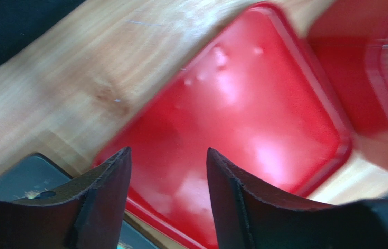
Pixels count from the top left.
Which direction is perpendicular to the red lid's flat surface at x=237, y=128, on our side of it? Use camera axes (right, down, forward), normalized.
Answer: x=0.31, y=0.36, z=-0.88
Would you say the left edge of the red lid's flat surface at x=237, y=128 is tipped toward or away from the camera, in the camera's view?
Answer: toward
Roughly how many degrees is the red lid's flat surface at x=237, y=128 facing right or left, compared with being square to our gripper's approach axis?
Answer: right by 14 deg
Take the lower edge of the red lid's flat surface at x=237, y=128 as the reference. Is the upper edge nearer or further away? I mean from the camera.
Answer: nearer
